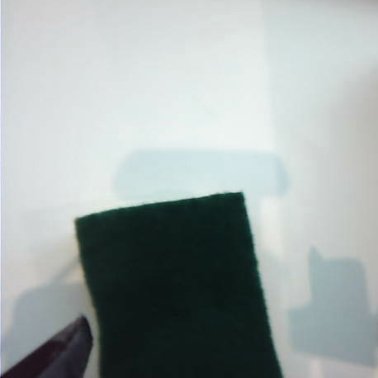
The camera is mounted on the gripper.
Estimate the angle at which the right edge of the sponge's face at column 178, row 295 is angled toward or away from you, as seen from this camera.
away from me by 10°

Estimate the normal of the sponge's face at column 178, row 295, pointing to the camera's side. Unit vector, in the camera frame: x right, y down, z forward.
[0.20, -0.23, -0.95]

